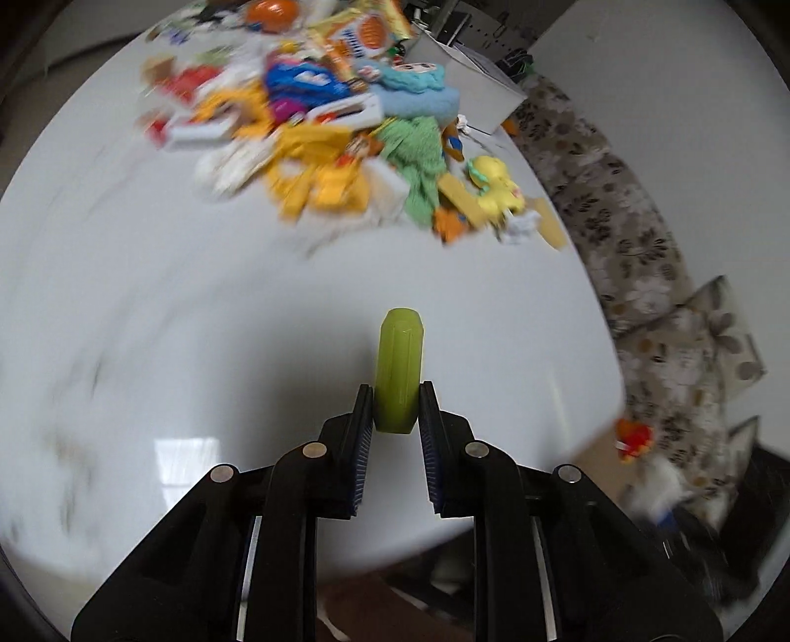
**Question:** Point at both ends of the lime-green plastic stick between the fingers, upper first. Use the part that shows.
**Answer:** x=403, y=308 and x=395, y=433

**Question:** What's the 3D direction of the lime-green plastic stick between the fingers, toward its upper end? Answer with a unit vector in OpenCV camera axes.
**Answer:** [0.07, -0.99, 0.12]

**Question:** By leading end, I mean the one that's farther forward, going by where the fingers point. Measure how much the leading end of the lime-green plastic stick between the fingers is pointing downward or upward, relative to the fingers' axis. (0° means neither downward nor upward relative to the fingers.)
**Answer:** 68° up

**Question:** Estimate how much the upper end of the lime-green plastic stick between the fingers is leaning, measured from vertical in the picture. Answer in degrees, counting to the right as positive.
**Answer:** 4

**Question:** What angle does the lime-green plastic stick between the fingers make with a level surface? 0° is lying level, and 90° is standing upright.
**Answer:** 17°

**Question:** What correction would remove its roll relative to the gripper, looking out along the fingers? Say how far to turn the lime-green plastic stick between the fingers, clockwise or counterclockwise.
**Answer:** turn it 4° CCW

